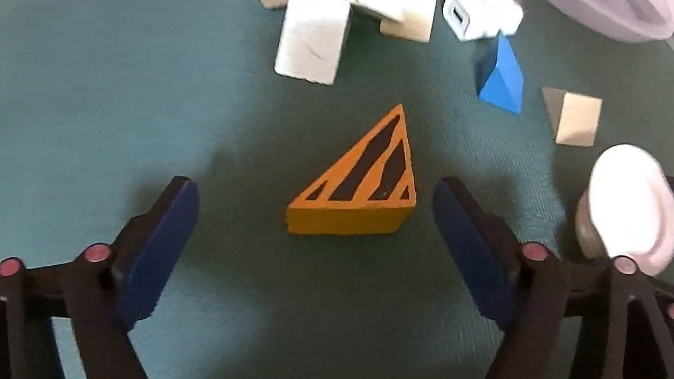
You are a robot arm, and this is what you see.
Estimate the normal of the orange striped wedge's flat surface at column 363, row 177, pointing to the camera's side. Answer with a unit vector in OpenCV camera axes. x=0.10, y=-0.39, z=-0.92
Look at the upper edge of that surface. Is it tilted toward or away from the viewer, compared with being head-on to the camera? Away
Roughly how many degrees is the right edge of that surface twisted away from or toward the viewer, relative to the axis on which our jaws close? 2° away
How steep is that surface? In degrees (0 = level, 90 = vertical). 1°
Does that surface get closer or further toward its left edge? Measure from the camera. Closer
